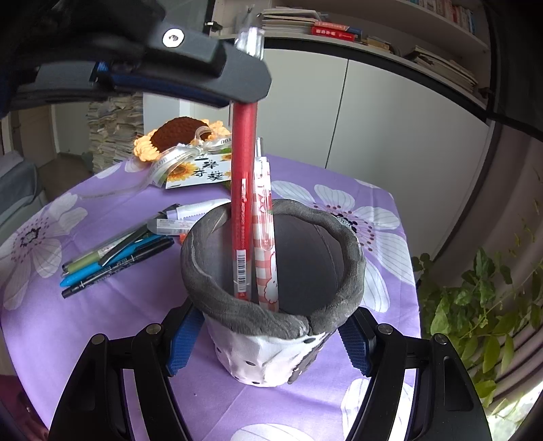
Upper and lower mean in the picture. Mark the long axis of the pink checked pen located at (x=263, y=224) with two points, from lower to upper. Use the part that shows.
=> (x=267, y=311) and (x=260, y=138)
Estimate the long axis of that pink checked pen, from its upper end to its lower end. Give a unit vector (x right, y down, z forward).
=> (0.04, 1.00, -0.04)
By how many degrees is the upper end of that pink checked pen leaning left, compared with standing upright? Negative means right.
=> 12
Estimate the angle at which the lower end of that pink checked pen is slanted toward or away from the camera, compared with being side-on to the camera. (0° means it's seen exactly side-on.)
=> 1° toward the camera
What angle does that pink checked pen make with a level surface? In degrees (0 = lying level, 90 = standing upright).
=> 52°
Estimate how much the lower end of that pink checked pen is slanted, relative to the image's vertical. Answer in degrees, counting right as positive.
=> 2
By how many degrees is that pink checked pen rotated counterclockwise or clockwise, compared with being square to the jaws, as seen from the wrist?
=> 3° counterclockwise
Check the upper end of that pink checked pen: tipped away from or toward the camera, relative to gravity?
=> away from the camera
